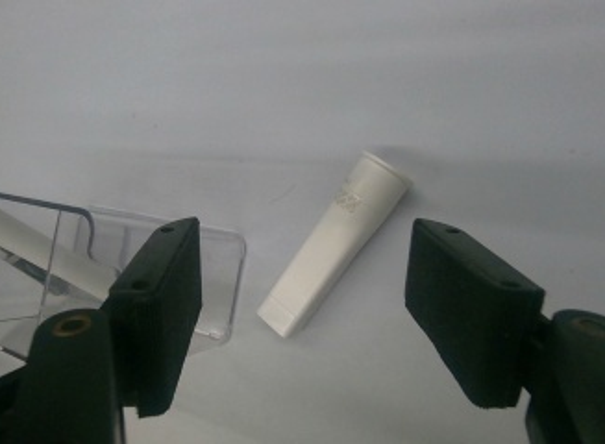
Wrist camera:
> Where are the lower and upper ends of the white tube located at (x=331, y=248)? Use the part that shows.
(x=273, y=329) and (x=390, y=165)
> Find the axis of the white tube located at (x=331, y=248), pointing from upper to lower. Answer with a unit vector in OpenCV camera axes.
[-0.56, 0.82, 0.14]
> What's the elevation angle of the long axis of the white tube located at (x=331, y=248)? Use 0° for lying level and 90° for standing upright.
2°
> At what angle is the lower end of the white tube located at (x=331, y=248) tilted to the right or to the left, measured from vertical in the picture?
Left by 36°
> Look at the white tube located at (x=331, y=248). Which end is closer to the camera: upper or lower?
Upper
